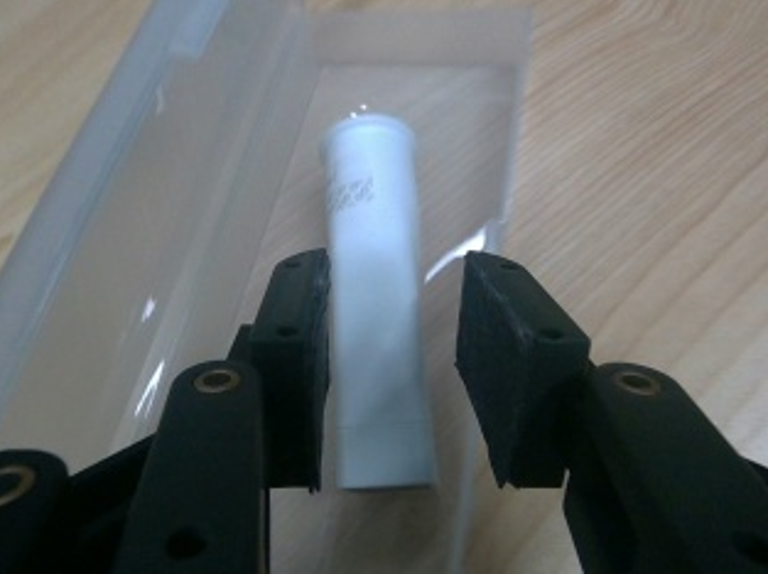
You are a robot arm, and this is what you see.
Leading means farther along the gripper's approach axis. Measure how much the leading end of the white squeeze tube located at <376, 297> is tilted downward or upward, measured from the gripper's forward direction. up by 52 degrees
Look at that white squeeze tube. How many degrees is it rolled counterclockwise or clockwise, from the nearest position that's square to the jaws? CCW by 1 degree
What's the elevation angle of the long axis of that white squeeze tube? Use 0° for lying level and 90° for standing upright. 7 degrees
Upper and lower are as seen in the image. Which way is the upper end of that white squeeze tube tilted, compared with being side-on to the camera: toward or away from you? away
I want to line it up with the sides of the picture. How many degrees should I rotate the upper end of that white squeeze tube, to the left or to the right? turn it right by 2 degrees
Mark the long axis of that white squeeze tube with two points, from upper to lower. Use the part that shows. <370, 113> and <383, 485>
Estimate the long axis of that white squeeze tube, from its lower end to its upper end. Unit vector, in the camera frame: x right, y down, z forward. [-0.04, -0.95, 0.32]
